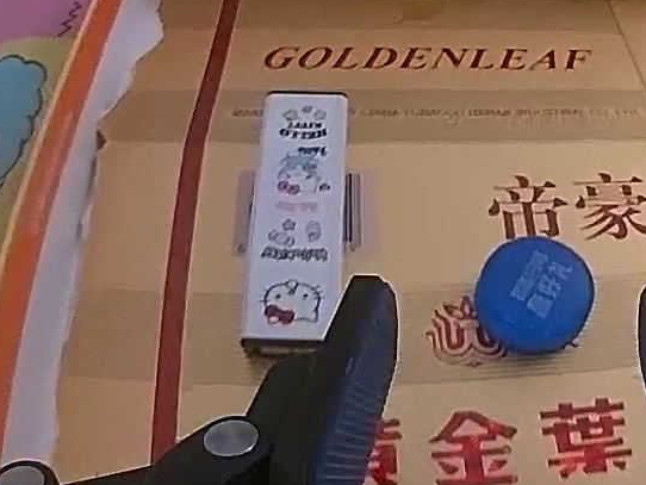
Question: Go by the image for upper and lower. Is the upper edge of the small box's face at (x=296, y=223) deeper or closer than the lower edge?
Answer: deeper

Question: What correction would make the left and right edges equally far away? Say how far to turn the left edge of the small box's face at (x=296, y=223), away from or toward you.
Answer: turn it toward me by 6°

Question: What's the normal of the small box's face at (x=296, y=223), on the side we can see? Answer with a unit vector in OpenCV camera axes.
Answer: x=-0.07, y=-0.49, z=-0.87

